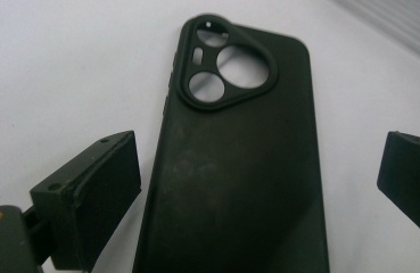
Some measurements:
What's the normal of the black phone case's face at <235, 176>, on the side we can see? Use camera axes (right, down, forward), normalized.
x=0.13, y=-0.39, z=-0.91
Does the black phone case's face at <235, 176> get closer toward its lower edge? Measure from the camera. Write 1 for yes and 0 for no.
1
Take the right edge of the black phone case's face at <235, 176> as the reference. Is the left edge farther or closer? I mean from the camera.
closer
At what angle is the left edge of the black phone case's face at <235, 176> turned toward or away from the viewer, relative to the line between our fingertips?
12 degrees toward
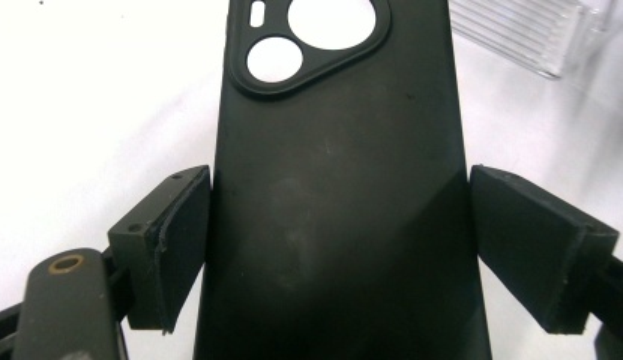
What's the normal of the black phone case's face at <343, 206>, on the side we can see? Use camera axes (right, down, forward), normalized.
x=-0.04, y=-0.27, z=-0.96
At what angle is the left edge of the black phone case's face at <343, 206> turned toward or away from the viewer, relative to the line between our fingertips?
3 degrees away
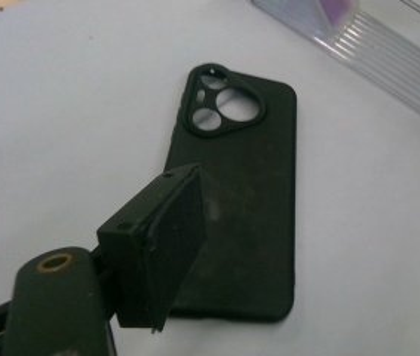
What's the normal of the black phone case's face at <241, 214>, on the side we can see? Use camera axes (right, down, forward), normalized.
x=0.06, y=-0.47, z=-0.88
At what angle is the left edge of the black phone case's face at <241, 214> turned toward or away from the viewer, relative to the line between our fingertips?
17 degrees toward
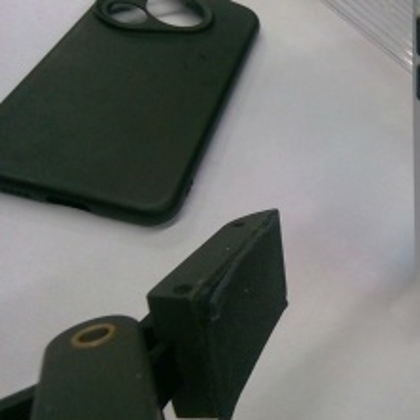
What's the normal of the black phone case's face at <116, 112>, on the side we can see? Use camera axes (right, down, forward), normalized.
x=0.03, y=-0.53, z=-0.85
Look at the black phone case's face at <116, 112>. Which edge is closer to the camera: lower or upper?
lower
